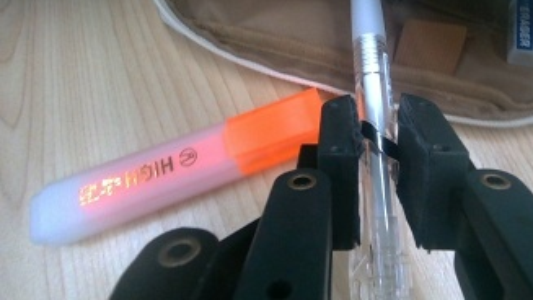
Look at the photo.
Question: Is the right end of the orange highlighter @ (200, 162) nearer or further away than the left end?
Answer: nearer

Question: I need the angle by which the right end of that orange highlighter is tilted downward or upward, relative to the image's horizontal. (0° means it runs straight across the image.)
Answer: up by 21 deg

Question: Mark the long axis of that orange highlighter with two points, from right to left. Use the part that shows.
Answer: (325, 113) and (28, 230)

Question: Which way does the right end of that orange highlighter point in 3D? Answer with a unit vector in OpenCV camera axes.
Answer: x=0.92, y=-0.36, z=-0.16

